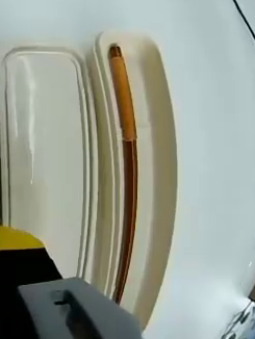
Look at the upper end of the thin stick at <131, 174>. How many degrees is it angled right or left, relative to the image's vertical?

1° left

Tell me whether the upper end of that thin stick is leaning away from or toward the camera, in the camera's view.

Toward

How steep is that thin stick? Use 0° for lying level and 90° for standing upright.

1°

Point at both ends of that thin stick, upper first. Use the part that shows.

<112, 45> and <114, 302>

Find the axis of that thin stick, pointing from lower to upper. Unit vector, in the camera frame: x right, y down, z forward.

[-0.06, -0.99, -0.15]

